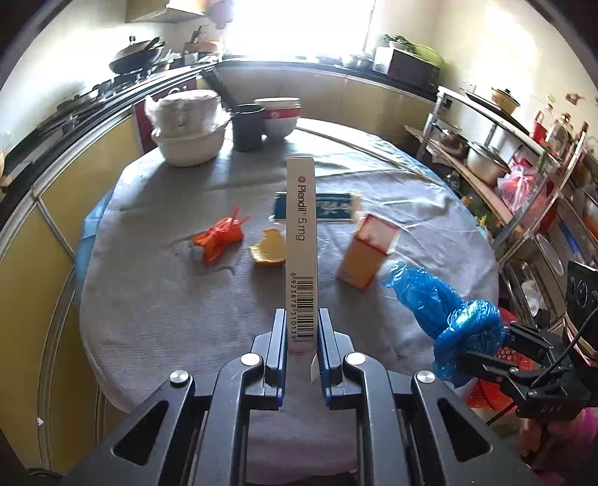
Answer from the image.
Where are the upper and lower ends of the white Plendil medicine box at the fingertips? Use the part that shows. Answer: (x=303, y=155) and (x=301, y=352)
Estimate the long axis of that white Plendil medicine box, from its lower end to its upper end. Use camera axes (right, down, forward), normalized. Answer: x=0.01, y=-0.98, z=0.19
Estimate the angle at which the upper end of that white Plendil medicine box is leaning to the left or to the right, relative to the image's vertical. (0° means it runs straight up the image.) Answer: 1° to the right.
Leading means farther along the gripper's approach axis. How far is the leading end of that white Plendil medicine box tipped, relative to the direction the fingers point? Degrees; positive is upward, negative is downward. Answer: 67
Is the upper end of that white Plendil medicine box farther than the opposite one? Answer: Yes.
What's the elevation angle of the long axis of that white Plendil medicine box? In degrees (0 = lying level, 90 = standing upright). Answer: 30°.
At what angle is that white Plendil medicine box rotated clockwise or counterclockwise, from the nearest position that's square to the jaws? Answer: 1° clockwise.
